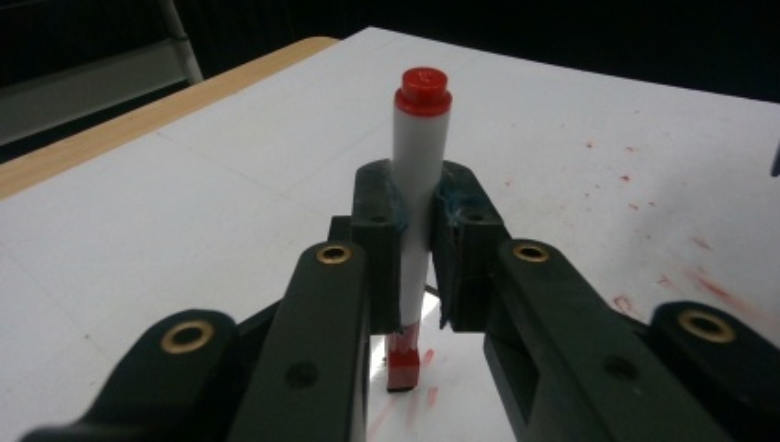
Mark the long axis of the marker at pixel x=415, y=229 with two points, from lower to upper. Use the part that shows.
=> x=403, y=392 and x=426, y=68
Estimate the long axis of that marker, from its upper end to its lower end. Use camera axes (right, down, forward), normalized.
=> [-0.03, 0.86, 0.51]
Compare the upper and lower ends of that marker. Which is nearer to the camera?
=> Upper.
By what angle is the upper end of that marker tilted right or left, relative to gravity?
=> Right by 4 deg.
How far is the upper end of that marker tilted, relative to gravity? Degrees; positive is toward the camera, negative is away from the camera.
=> -12
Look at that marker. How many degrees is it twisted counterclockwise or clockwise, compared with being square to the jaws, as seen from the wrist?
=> Clockwise by 2 deg.
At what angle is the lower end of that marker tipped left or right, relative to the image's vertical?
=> Left by 4 deg.
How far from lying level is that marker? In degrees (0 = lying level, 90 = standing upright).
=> 78 deg.
